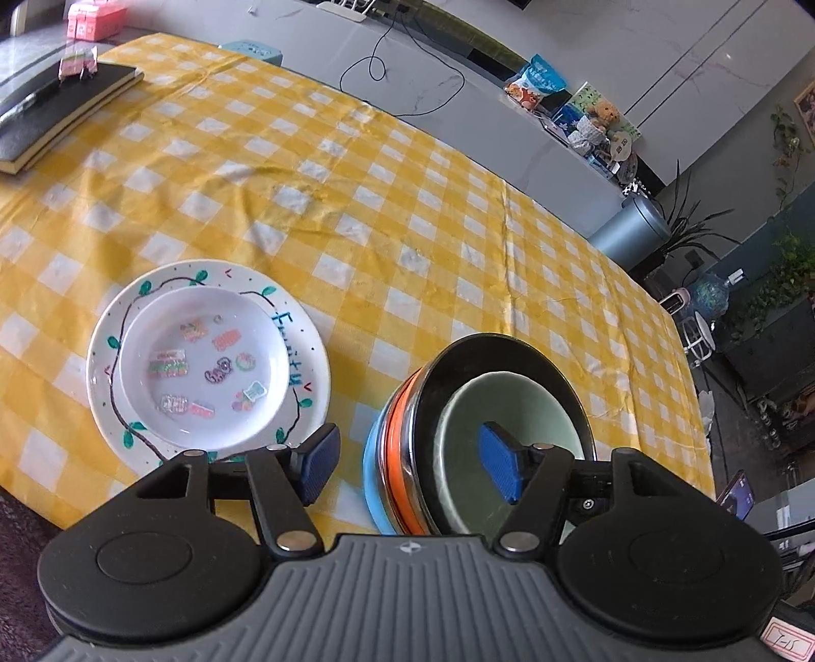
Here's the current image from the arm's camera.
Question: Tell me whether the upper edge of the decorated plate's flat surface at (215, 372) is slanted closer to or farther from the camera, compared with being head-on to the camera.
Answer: Farther

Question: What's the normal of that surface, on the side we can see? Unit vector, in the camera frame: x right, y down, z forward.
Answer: x=0.49, y=-0.48, z=-0.73

